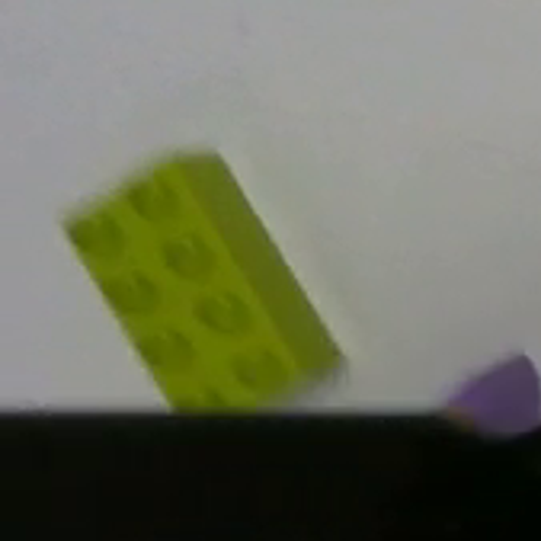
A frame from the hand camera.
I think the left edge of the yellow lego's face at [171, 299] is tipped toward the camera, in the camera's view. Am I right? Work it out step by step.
Normal (right, down, forward): [-0.47, 0.04, -0.88]
Result: Nope

